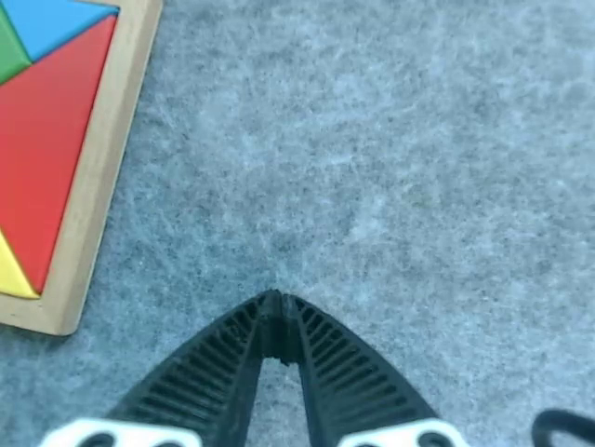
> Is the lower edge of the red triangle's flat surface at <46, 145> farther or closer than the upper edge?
Closer
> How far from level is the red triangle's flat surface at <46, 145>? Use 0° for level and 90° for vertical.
3°
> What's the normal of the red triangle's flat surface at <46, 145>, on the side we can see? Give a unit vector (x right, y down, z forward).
x=-0.04, y=-0.14, z=-0.99
